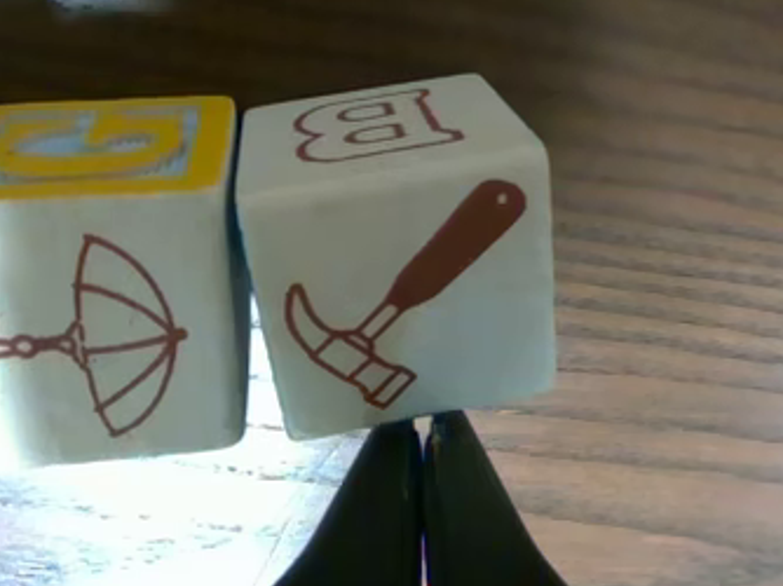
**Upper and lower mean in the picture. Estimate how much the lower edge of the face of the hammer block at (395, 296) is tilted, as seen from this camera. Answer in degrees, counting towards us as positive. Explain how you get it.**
Normal (right, down, forward): [0.11, 0.52, -0.85]
Result: -32

